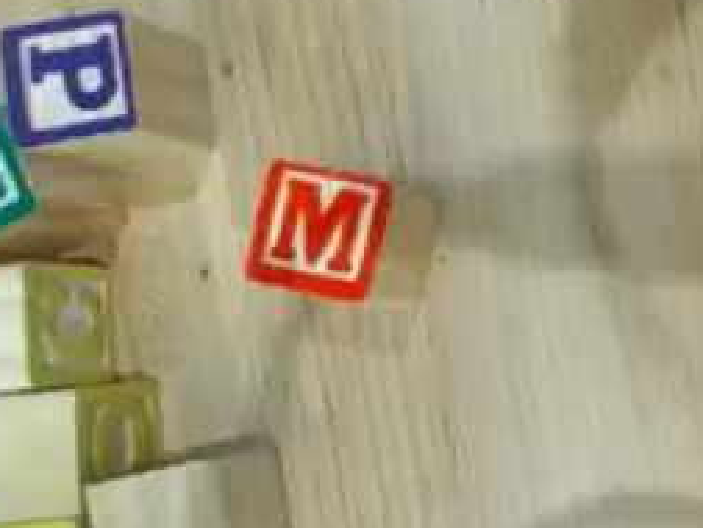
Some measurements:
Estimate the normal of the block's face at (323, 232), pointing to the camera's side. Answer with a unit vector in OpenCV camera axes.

[-0.43, -0.06, -0.90]

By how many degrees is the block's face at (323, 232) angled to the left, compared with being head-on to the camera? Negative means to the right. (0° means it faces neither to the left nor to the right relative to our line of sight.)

27

